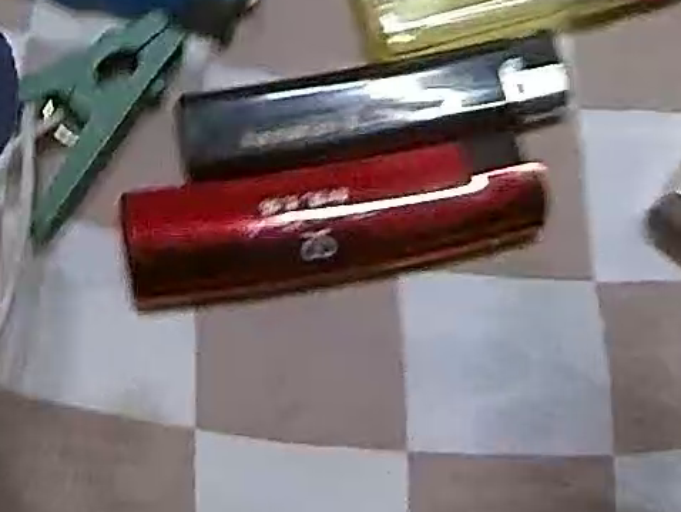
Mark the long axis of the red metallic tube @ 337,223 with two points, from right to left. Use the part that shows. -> 546,172 and 125,256
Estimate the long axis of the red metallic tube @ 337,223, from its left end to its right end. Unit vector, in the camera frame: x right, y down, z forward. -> (0.97, -0.21, 0.09)
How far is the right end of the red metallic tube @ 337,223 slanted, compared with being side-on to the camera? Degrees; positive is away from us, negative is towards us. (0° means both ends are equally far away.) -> 6
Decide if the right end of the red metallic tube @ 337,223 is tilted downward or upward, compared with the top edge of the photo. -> up
